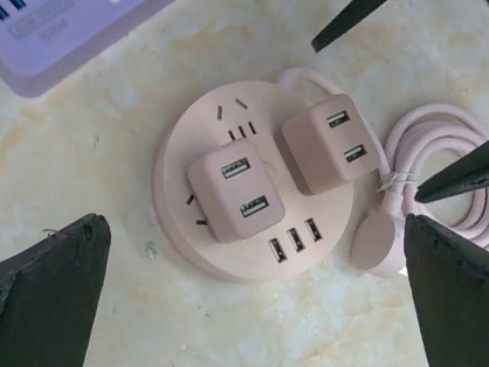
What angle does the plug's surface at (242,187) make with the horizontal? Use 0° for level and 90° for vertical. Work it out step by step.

Normal (right, down, forward): x=0.20, y=-0.09, z=-0.98
Up: x=0.33, y=-0.17, z=-0.93
Result: 9 degrees

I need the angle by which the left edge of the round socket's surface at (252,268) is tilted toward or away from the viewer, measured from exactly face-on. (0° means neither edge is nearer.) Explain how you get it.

Normal (right, down, forward): x=0.32, y=-0.20, z=-0.93
Result: 20 degrees toward the viewer

